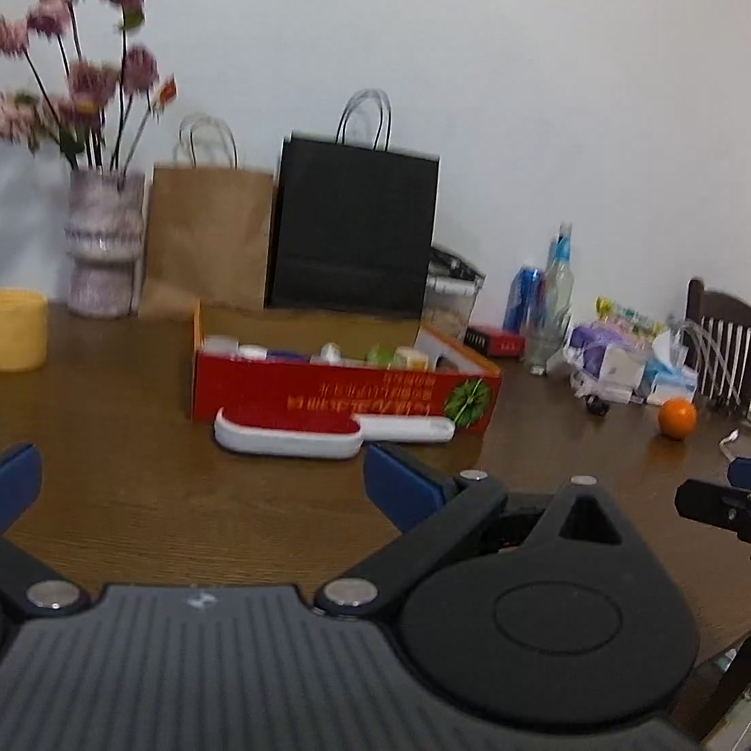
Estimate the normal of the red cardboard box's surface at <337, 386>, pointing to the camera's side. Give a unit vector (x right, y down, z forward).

x=0.33, y=0.36, z=-0.87

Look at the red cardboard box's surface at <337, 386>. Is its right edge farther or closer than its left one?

Farther

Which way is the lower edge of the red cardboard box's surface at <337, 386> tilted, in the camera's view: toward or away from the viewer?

Away

